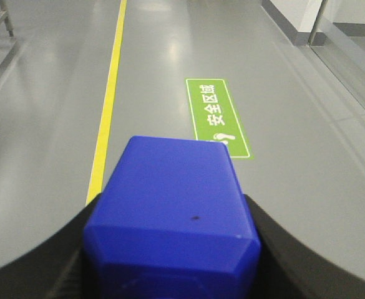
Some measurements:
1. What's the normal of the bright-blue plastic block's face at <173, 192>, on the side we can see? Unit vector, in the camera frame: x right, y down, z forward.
(0.05, -0.90, -0.42)
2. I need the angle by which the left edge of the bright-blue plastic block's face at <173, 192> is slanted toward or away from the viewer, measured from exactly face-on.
4° toward.
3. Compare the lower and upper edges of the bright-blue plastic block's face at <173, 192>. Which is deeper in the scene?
Upper.
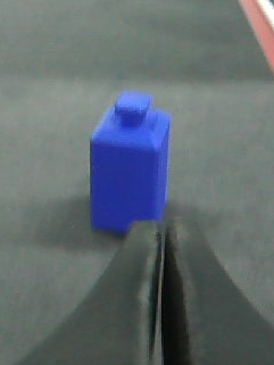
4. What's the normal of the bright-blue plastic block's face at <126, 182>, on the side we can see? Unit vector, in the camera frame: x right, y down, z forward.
(-0.21, 0.53, -0.82)
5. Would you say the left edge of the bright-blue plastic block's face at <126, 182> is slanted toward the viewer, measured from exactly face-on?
No.
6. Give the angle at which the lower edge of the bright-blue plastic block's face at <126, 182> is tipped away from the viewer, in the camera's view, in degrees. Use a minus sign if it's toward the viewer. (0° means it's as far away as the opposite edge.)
33
